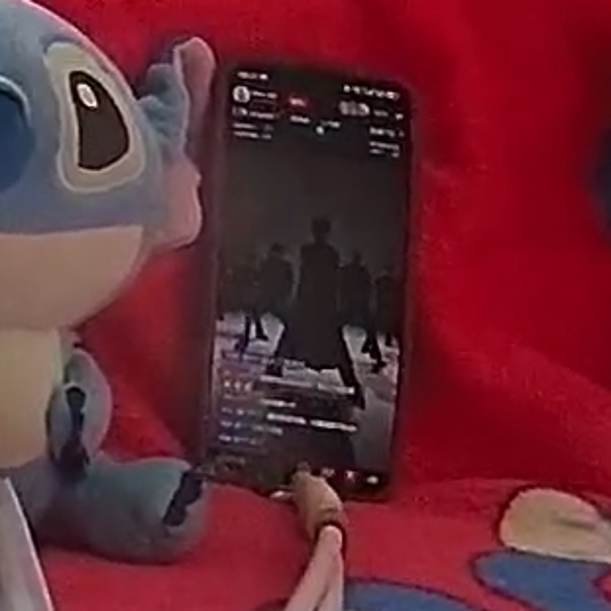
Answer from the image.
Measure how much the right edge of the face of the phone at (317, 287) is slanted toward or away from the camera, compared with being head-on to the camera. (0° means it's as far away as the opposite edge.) 7° away
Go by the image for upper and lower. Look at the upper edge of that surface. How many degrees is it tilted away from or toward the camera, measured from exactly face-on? 5° away
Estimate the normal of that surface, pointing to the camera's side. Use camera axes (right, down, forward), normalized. x=0.11, y=-0.07, z=-0.99
